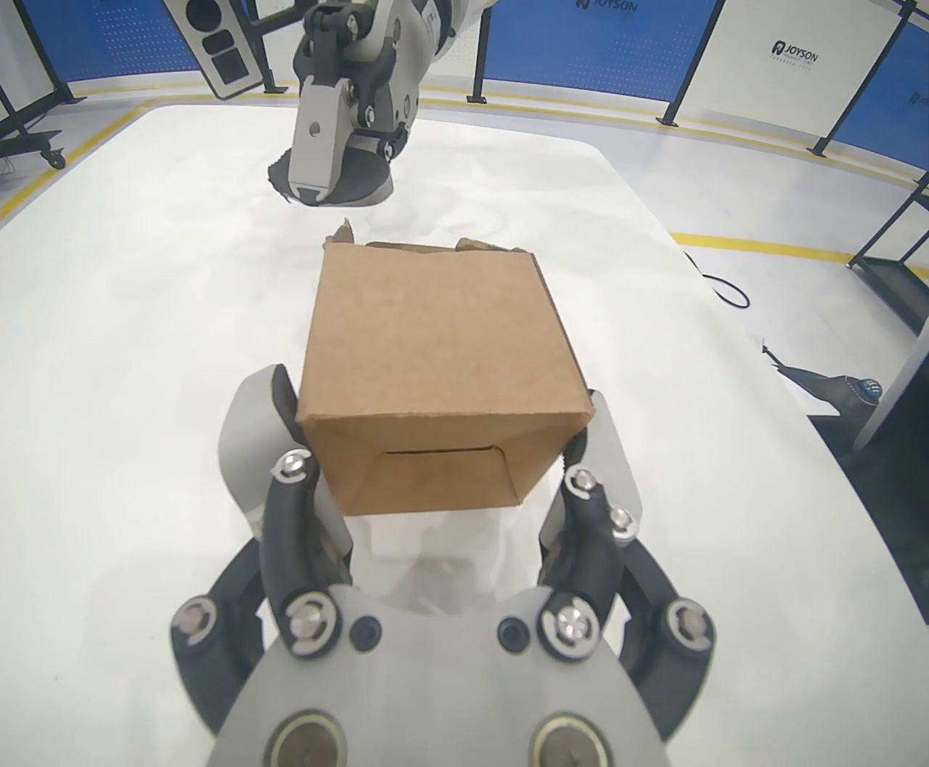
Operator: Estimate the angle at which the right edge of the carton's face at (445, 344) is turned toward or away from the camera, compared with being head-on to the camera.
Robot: Away by 6 deg.
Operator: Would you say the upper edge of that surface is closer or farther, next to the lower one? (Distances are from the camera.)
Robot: Farther.
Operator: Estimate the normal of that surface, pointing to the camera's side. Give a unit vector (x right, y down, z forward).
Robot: (0.13, -0.59, -0.80)
